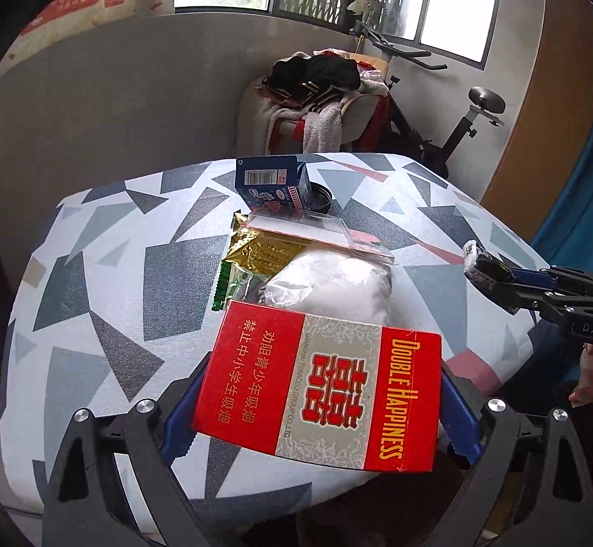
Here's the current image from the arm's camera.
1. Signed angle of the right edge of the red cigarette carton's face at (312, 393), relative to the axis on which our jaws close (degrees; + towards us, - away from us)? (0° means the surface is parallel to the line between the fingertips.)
0
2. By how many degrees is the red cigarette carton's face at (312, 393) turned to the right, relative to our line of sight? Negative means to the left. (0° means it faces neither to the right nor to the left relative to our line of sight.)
0
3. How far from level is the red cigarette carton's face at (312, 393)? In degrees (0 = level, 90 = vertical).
10 degrees
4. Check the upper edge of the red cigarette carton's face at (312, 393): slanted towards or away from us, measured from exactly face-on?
Away from us
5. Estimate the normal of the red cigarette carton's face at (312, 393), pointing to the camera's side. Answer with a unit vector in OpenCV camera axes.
[-0.05, -0.57, -0.82]
